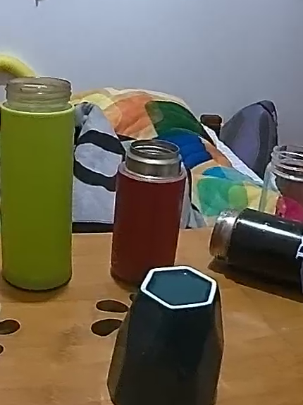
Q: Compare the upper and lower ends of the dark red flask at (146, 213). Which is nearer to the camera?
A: The upper end
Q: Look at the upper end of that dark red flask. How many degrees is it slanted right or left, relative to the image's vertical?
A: Right by 9°
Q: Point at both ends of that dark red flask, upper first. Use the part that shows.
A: (157, 139) and (134, 286)
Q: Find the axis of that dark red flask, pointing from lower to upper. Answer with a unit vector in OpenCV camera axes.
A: (0.14, -0.92, -0.36)
